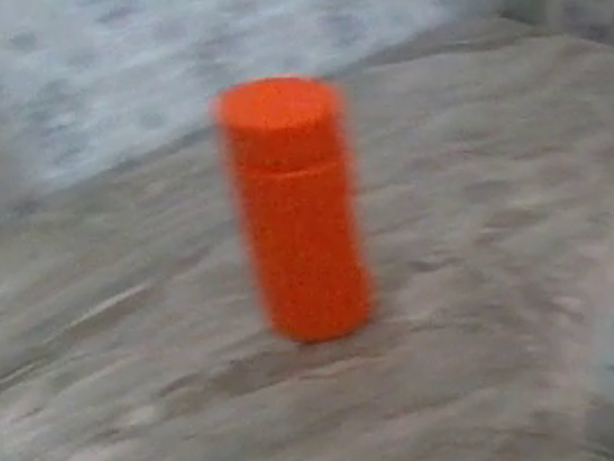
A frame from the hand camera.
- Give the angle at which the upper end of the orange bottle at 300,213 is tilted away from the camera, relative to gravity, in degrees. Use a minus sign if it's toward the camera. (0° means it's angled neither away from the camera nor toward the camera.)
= 0
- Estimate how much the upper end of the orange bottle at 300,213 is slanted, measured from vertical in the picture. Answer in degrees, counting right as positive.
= -10
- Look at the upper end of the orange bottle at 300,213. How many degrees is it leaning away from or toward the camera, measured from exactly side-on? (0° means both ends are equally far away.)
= 29° toward the camera
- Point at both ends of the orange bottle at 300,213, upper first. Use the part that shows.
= 276,78 and 322,340
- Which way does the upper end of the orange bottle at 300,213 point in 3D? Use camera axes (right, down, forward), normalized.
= (-0.12, -0.86, -0.49)
